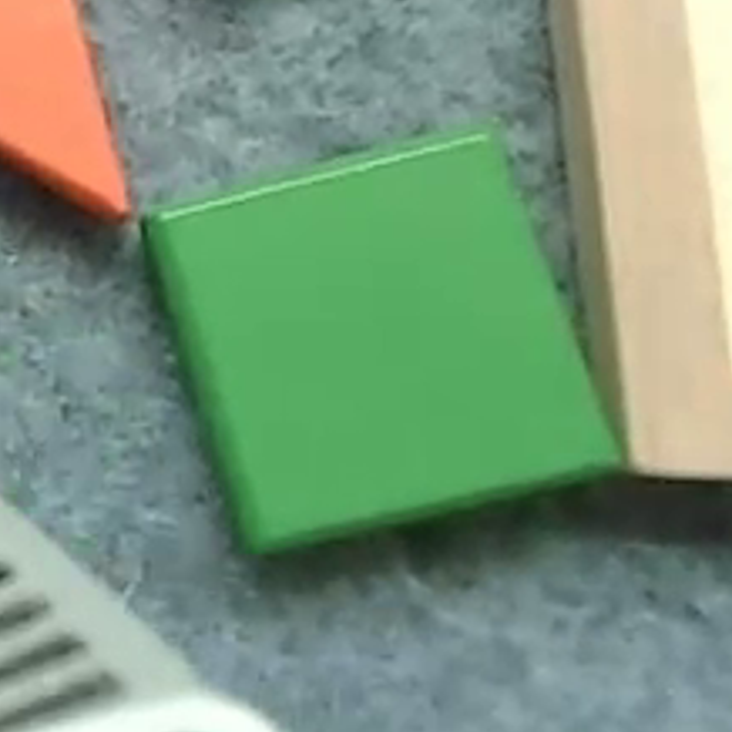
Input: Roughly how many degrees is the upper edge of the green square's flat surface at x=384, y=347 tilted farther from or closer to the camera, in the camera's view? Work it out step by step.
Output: Normal (right, down, forward): x=0.20, y=-0.07, z=-0.98
Result: Farther by 5 degrees
